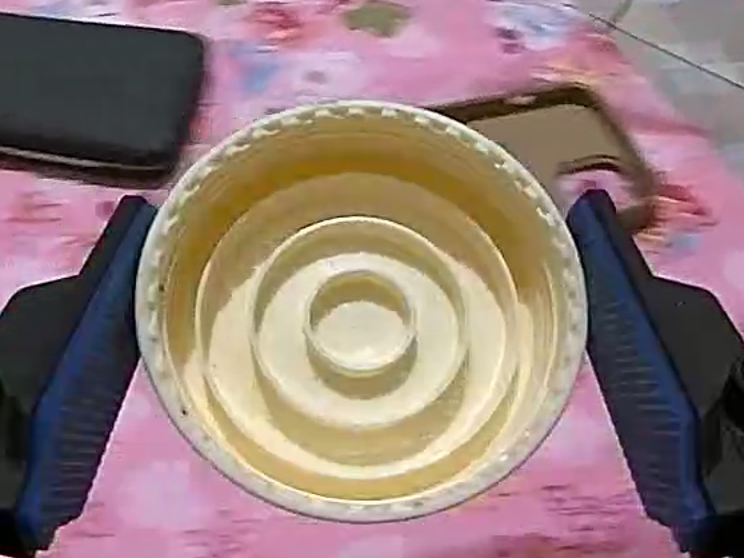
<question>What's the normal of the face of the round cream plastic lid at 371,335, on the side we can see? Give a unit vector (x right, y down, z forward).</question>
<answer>(0.09, -0.26, -0.96)</answer>
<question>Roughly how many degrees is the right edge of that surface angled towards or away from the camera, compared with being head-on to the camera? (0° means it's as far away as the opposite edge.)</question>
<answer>away by 5 degrees</answer>
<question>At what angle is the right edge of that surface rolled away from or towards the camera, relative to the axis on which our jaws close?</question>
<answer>away by 4 degrees</answer>
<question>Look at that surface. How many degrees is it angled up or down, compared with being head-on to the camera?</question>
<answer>up by 11 degrees</answer>
